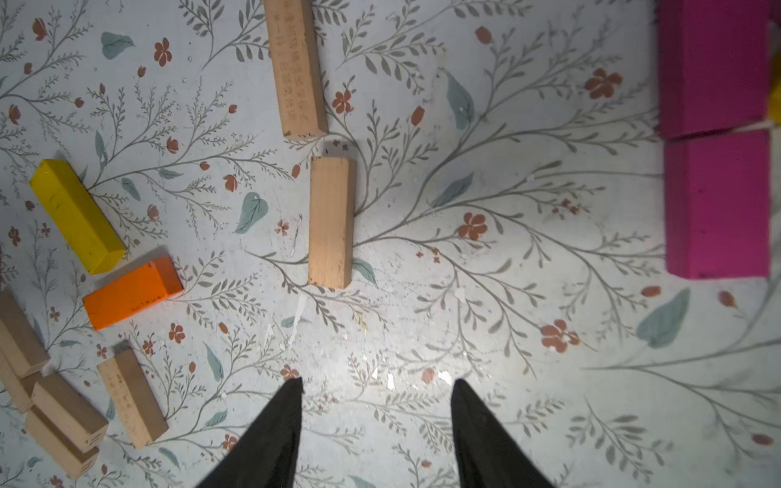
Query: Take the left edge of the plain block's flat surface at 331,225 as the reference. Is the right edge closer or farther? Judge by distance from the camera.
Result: closer
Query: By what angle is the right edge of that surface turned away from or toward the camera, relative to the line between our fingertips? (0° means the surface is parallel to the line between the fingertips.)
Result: 12° toward the camera
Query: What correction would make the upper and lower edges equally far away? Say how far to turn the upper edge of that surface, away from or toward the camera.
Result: turn it 5° away from the camera
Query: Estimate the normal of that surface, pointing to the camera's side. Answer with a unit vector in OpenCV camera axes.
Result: [-0.17, 0.14, -0.98]
